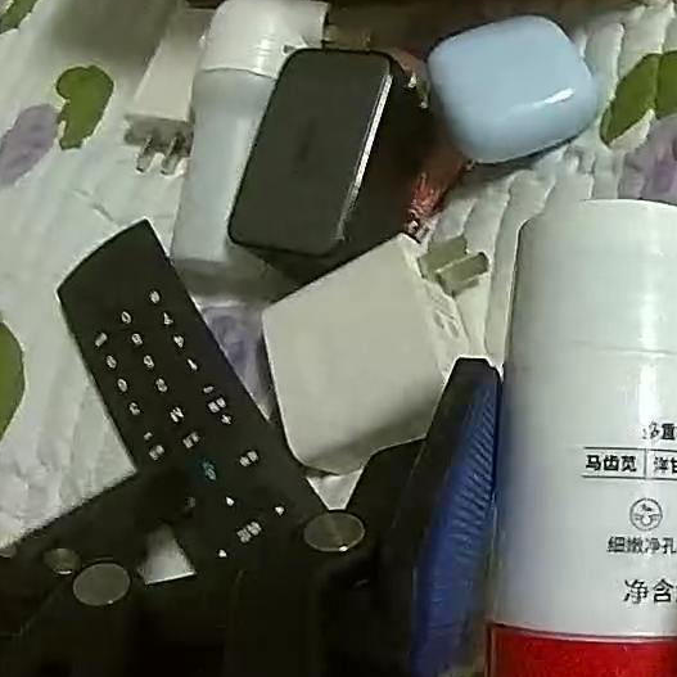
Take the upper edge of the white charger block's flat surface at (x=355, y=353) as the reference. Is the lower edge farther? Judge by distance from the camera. no
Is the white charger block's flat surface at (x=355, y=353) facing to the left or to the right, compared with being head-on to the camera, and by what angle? left by 30 deg
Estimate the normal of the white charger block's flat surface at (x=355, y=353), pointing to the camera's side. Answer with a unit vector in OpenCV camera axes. (-0.51, -0.20, -0.83)
